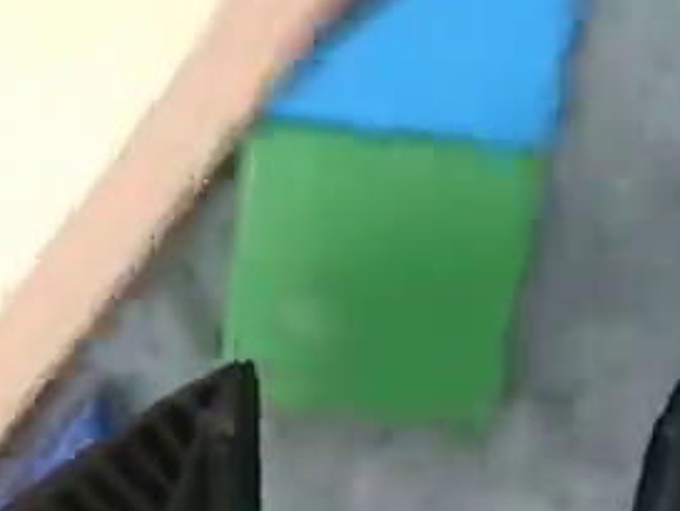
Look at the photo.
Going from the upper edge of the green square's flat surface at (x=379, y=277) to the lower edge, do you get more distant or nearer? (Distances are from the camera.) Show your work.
Normal (right, down, forward): [0.09, 0.33, -0.94]
Result: More distant
